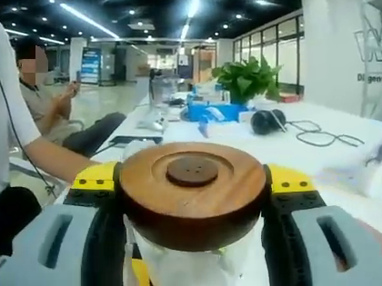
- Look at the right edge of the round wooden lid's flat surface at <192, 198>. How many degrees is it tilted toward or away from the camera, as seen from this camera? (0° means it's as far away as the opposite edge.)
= 0°
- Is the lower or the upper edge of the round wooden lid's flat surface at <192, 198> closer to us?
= lower
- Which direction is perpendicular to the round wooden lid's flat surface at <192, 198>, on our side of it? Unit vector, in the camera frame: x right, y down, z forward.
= (0.01, -0.84, -0.54)
